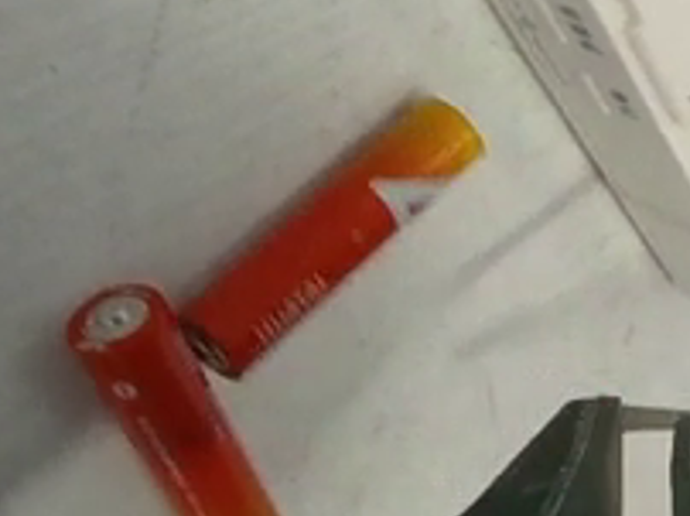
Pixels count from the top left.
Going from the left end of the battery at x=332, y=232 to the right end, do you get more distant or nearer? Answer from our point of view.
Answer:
More distant.
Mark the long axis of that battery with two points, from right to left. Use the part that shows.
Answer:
x=464, y=114 and x=197, y=354
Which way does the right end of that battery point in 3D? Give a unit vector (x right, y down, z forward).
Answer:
[0.68, -0.64, 0.36]
